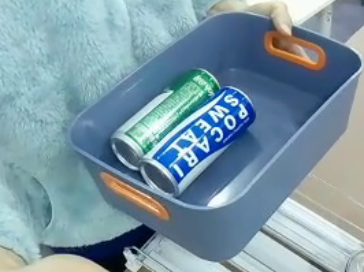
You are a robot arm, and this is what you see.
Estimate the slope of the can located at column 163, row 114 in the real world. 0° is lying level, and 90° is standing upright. 3 deg.
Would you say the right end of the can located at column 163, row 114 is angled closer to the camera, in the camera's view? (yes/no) No.
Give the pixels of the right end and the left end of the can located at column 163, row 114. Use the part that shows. column 211, row 74 and column 115, row 155
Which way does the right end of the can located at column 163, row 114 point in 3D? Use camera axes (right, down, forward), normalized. x=0.65, y=-0.59, z=0.48
